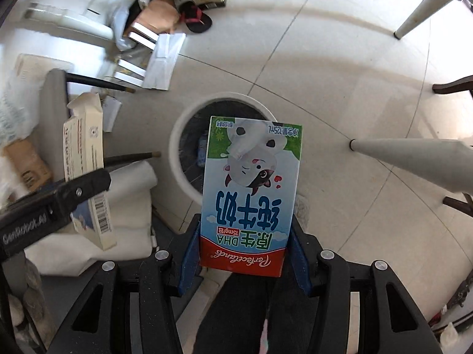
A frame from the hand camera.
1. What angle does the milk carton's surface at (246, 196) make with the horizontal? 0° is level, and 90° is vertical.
9°
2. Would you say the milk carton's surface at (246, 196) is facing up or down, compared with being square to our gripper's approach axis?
up
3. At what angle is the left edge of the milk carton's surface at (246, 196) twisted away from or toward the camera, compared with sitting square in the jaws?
away by 5°
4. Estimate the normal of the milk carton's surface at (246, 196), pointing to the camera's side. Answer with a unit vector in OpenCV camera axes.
[-0.12, 0.05, -0.99]
